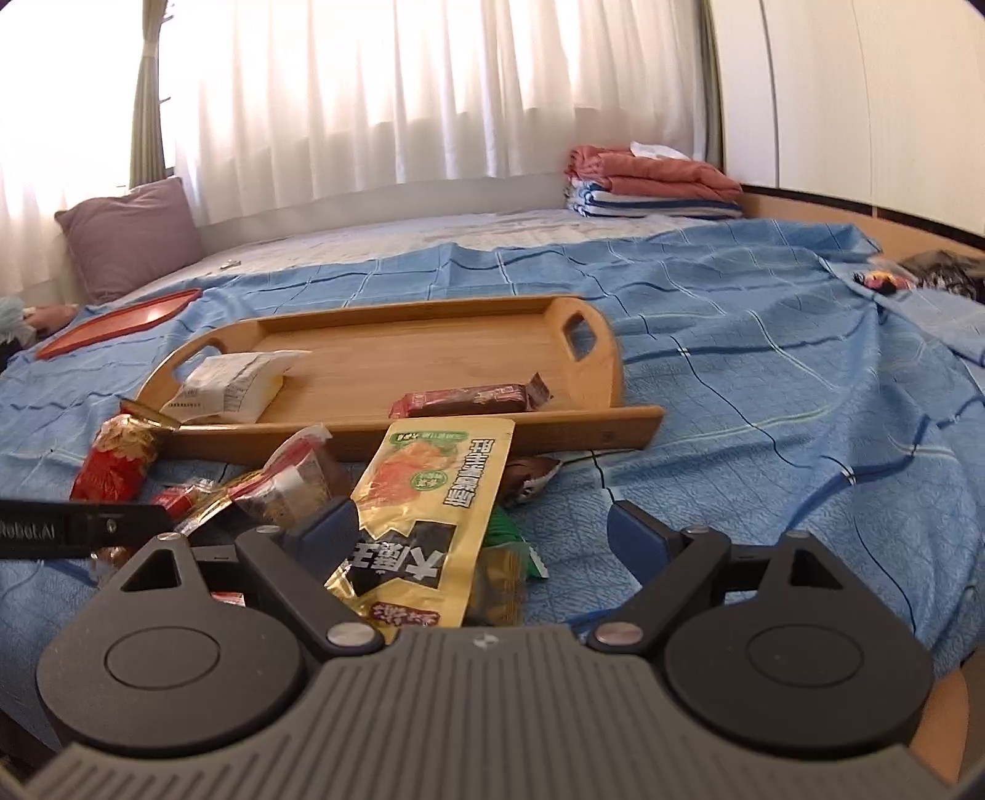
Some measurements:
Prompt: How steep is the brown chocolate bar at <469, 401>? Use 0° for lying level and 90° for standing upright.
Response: 1 deg

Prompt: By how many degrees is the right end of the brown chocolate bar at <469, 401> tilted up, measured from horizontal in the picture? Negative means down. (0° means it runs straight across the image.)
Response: 4

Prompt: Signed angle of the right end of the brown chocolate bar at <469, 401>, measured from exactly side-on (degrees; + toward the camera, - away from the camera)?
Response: -1

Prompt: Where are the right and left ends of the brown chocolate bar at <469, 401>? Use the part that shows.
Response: <550, 395> and <388, 407>

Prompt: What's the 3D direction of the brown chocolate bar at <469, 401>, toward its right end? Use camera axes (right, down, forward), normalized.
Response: (0.99, -0.08, 0.07)

